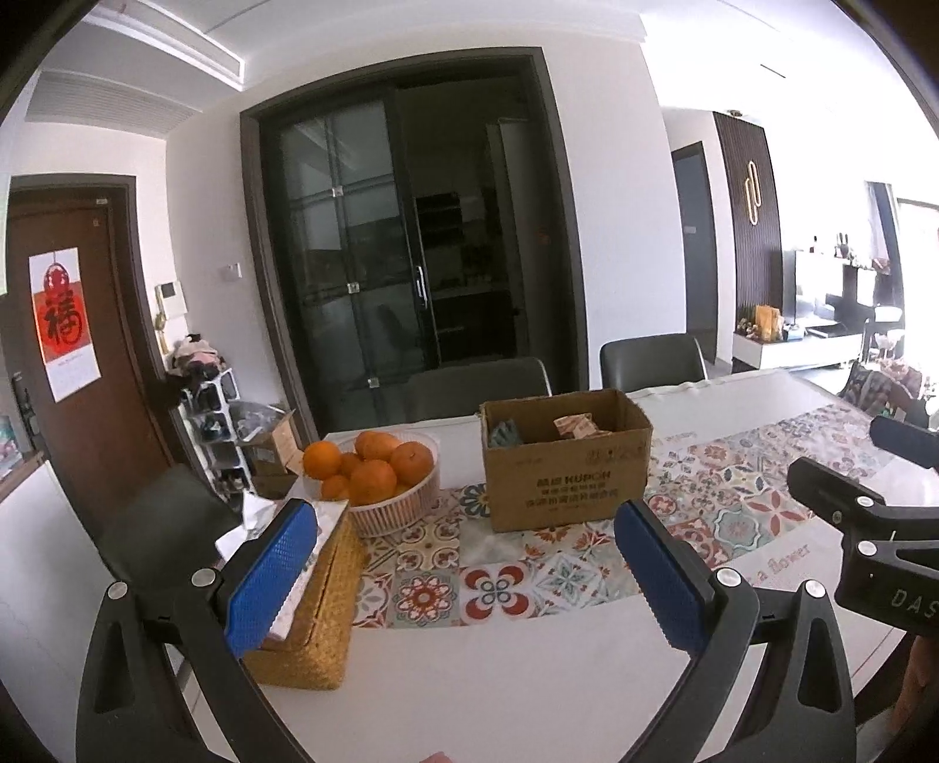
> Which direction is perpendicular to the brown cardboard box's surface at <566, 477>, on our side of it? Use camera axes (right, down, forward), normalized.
x=-0.05, y=0.36, z=-0.93
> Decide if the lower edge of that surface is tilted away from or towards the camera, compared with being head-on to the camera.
Away
